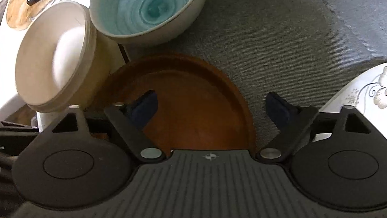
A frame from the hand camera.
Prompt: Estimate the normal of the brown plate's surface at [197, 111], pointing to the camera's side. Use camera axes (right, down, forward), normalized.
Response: (-0.28, -0.09, -0.96)

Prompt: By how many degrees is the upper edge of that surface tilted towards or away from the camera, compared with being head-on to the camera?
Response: away by 5 deg

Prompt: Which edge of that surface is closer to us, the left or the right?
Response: right

